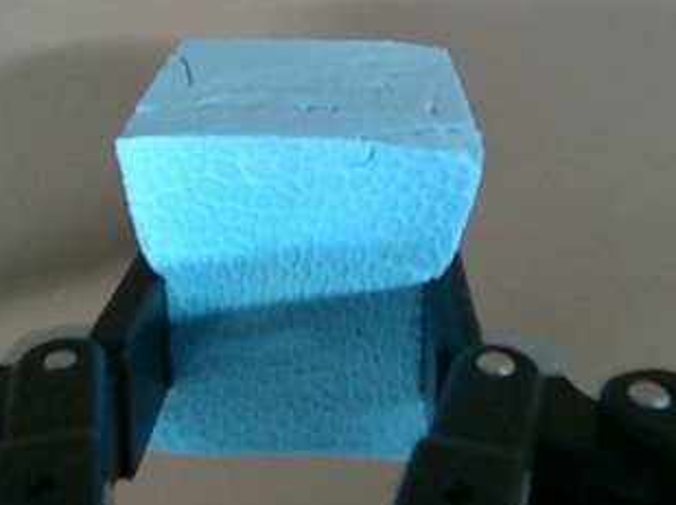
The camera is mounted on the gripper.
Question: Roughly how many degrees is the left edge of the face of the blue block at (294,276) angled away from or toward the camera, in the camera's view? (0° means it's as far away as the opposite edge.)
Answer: away from the camera by 5 degrees

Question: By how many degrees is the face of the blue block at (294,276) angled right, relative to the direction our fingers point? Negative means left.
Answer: 0

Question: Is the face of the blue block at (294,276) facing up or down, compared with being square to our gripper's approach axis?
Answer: down

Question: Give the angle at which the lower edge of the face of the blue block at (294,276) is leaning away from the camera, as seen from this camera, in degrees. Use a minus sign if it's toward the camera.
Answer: 35

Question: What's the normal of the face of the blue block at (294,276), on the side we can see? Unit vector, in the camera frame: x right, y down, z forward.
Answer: [-0.02, 0.55, -0.84]

